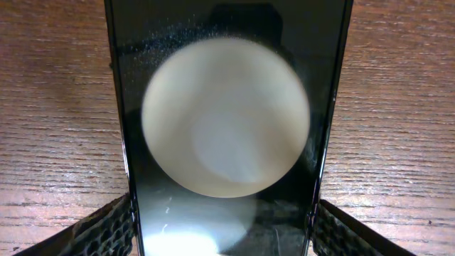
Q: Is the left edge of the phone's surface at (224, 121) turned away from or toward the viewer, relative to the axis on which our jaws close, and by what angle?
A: 0 degrees
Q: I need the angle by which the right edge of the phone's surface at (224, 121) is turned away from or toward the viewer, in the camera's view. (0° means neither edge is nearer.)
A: 1 degree toward the viewer
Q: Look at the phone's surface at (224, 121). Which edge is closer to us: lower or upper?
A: The upper edge
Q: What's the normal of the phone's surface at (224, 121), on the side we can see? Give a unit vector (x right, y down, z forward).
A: x=0.00, y=0.31, z=-0.95
